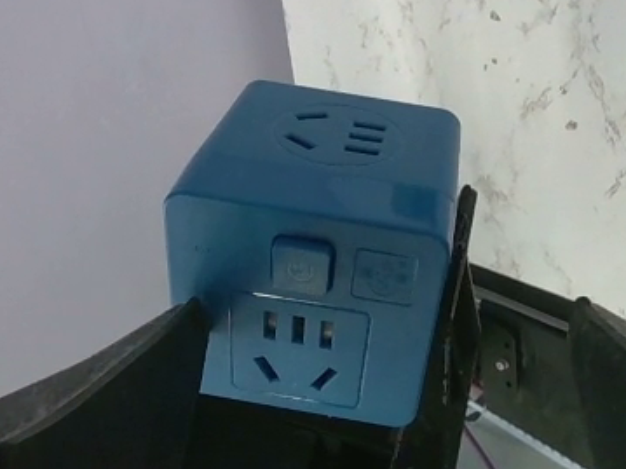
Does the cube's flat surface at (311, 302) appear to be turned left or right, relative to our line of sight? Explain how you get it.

Normal (right, down, forward): [-0.20, 0.58, -0.79]
Result: Left.

